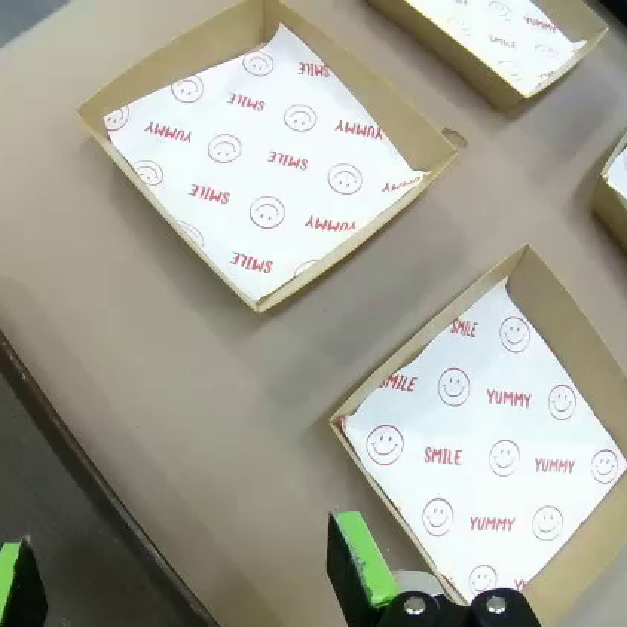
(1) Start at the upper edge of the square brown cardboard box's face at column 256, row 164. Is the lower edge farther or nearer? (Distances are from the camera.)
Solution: Nearer
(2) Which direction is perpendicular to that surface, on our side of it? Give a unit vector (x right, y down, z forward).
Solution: [0.12, -0.25, -0.96]
